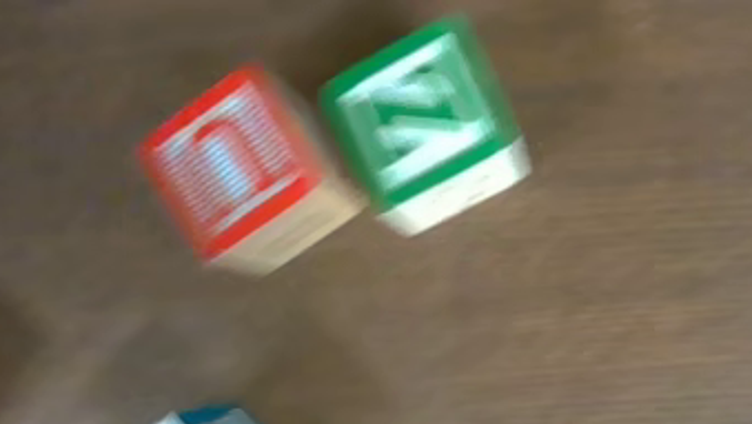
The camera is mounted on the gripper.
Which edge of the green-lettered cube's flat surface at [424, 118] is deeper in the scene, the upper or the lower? Upper.
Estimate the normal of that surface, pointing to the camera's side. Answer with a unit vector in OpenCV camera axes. (-0.26, -0.16, -0.95)
